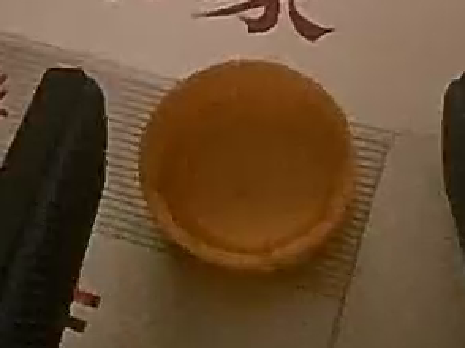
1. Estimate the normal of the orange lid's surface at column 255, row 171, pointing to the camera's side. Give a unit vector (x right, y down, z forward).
[-0.22, -0.05, -0.97]
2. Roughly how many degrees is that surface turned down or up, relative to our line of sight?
3 deg up
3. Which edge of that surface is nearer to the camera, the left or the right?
right
